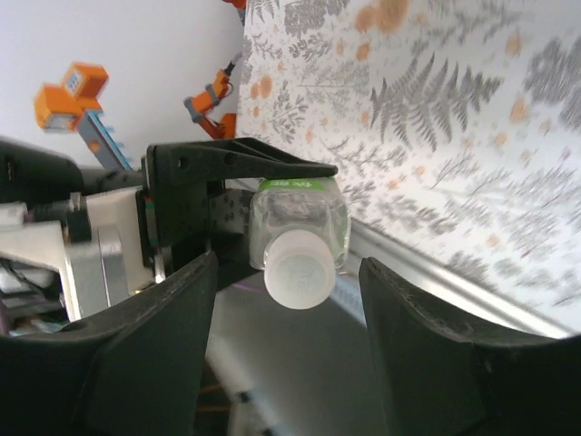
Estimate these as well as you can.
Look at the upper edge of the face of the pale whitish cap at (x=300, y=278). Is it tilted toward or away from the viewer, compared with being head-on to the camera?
Toward the viewer

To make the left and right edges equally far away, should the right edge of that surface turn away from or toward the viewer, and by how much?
Turn it away from the viewer by 3 degrees

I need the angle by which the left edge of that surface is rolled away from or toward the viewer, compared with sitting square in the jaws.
Away from the viewer by 3 degrees

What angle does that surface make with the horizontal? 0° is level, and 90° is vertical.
51 degrees

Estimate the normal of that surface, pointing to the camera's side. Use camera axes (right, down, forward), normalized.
(-0.07, 0.29, -0.95)

